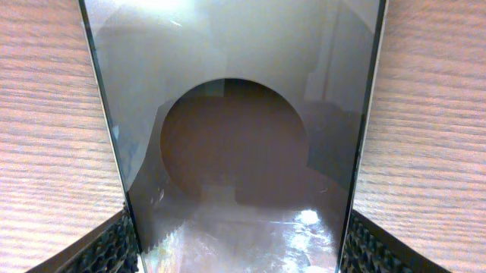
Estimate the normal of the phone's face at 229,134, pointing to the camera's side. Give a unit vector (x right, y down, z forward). [-0.02, 0.25, -0.97]
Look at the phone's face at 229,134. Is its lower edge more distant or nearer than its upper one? More distant
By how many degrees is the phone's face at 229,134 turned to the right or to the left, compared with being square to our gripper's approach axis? 0 degrees
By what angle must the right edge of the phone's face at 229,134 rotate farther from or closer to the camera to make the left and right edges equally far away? Turn it farther from the camera by 4 degrees
